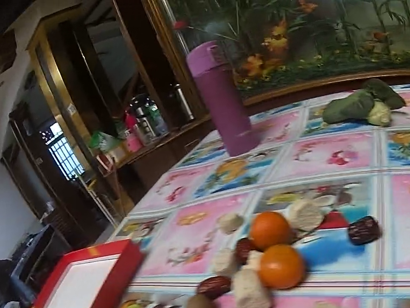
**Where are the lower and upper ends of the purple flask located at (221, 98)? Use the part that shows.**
(247, 152) and (195, 46)

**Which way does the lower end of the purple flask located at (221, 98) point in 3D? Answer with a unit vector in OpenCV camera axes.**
[0.49, 0.84, 0.23]

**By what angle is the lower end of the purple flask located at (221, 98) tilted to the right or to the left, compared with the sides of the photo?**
To the right by 26°

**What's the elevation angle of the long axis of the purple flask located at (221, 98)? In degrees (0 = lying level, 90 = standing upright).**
88°

